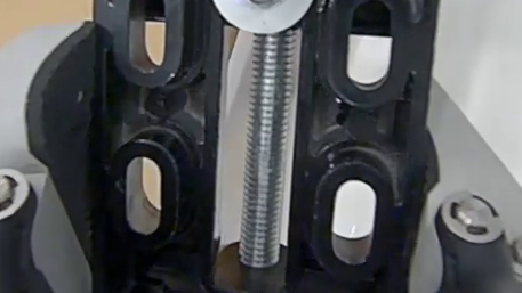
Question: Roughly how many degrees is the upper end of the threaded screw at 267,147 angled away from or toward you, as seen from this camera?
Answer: 15 degrees toward.

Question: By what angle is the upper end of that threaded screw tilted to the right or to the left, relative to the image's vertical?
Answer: 4 degrees right.

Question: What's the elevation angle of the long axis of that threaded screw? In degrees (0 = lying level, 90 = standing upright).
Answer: 15 degrees.

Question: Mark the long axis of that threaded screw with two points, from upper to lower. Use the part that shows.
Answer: 276,29 and 257,270

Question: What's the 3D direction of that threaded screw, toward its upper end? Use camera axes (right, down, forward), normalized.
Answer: x=0.08, y=-0.97, z=-0.24

